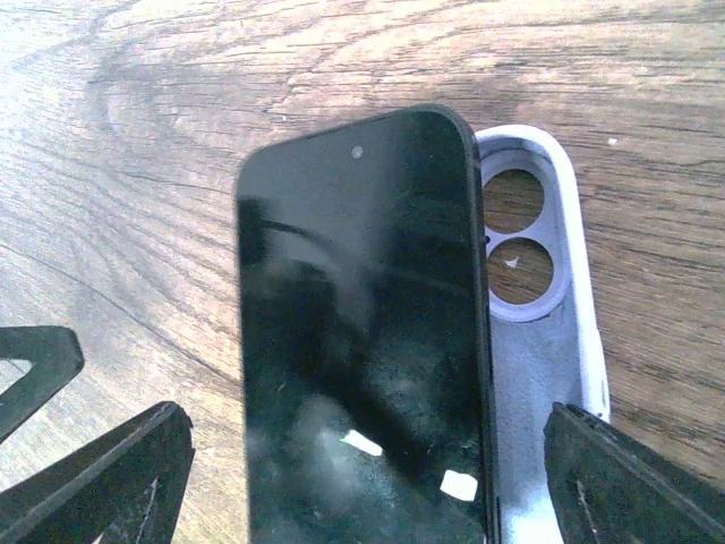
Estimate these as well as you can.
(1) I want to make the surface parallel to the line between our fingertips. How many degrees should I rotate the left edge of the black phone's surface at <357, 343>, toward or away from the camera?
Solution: turn it 34° toward the camera
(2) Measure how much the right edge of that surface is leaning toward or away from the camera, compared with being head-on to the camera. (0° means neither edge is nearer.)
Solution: 35° toward the camera
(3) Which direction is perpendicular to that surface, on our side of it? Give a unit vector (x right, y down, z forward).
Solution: [-0.56, -0.02, -0.83]
